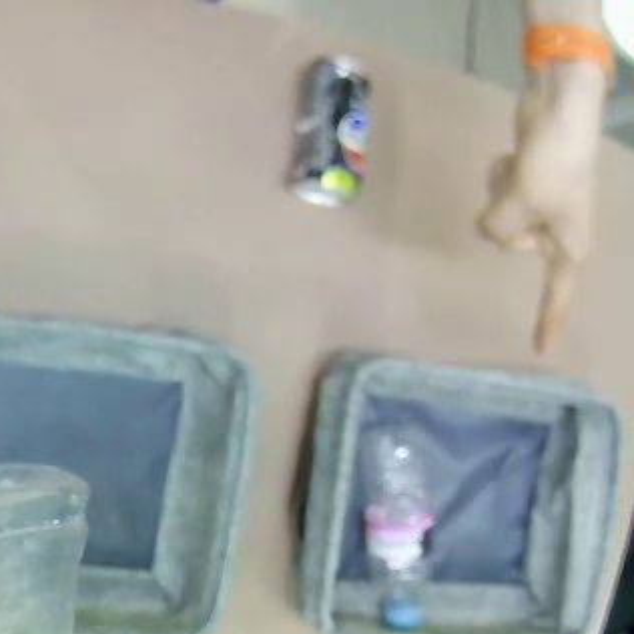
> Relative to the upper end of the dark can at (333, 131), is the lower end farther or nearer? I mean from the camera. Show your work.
Ends: lower (327, 206); upper (337, 56)
Axis, upper to lower (right, down, forward): (-0.17, 0.98, -0.10)
Result: nearer
